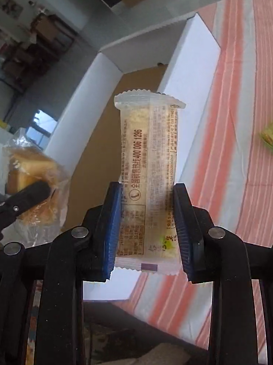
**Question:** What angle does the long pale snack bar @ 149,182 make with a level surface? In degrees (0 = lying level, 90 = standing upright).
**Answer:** 24 degrees.

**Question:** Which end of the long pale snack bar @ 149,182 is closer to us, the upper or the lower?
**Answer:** Upper.

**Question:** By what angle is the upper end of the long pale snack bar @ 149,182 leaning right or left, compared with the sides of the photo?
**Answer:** 4 degrees right.

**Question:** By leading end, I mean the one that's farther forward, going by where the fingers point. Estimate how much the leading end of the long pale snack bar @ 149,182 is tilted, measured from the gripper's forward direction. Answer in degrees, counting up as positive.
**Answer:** 71

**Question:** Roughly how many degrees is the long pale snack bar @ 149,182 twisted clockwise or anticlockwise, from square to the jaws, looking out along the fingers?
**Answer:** 3 degrees clockwise.

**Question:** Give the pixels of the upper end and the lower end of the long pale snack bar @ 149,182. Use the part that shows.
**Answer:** 154,90 and 143,272

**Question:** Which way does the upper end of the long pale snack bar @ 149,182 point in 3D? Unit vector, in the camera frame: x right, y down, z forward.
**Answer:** [0.06, -0.98, -0.16]

